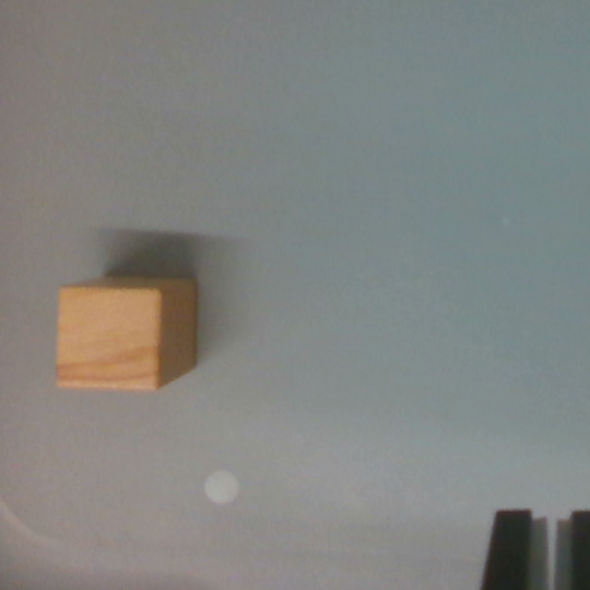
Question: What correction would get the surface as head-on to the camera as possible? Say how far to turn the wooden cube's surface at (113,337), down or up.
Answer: turn it 10° up

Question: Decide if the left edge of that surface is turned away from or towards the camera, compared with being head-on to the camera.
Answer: away

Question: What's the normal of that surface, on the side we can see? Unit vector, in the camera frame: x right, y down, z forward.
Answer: (-0.27, 0.13, -0.95)

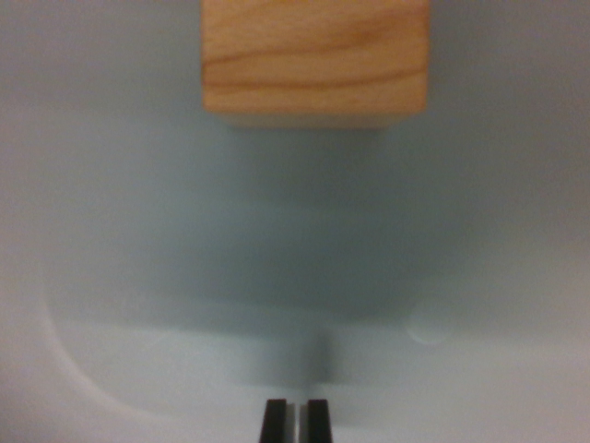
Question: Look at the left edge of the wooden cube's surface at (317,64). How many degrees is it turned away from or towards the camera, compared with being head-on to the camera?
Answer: 3° towards

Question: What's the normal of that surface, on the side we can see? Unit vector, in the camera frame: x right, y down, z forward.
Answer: (0.01, 0.18, -0.98)

